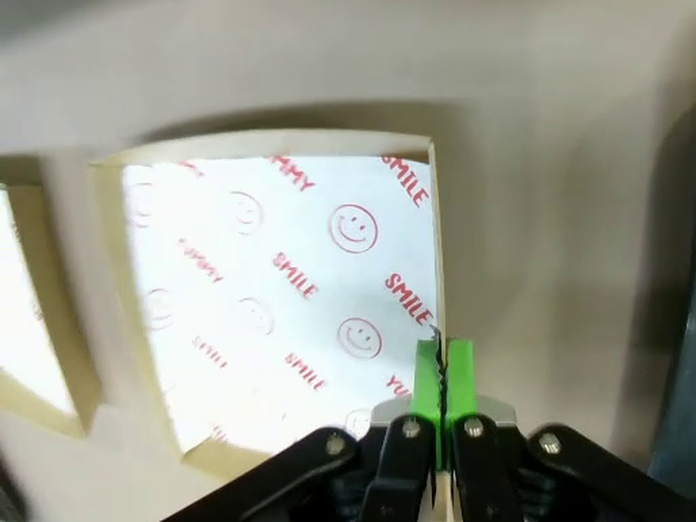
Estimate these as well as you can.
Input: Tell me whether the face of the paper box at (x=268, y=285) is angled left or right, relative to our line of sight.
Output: Left
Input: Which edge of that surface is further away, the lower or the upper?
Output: The lower edge
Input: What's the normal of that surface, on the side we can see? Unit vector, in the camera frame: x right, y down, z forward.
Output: (-0.28, 0.37, -0.89)
